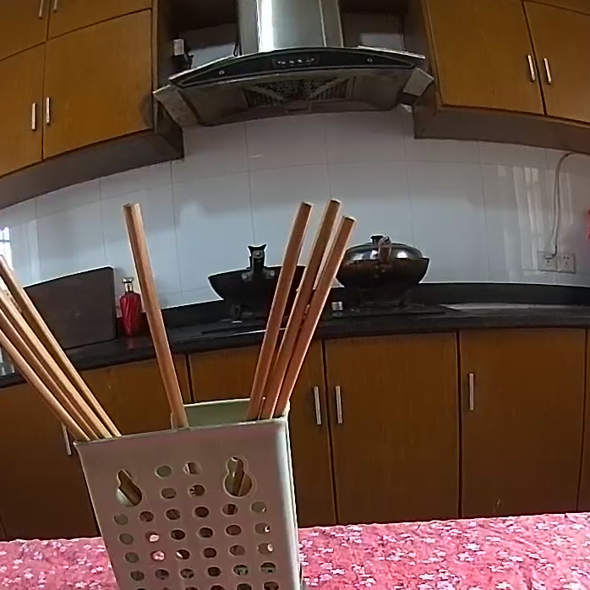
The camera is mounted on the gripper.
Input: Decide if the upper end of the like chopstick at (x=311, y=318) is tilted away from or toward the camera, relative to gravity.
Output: Toward.
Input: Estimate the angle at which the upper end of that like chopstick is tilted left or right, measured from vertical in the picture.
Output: Right by 20°.
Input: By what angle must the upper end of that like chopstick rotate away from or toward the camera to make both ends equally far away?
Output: Turn it away from the camera by 20°.
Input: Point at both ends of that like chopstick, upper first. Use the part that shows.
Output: (x=350, y=217) and (x=274, y=420)
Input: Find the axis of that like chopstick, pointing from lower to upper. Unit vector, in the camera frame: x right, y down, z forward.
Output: x=0.31, y=-0.90, z=-0.30
